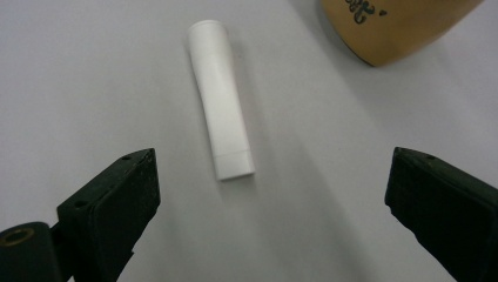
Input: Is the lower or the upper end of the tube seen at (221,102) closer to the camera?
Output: the lower end
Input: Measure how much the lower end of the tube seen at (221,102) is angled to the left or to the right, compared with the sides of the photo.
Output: 12 degrees to the right
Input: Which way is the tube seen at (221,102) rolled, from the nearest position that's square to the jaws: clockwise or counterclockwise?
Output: counterclockwise
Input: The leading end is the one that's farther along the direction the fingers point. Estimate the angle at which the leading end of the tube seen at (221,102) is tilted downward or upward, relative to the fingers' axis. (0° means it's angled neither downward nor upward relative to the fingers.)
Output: 63 degrees upward
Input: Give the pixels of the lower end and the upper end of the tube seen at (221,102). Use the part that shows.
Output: (237,177) and (204,20)
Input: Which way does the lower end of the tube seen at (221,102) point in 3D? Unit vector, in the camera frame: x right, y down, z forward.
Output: [0.21, 0.97, -0.15]
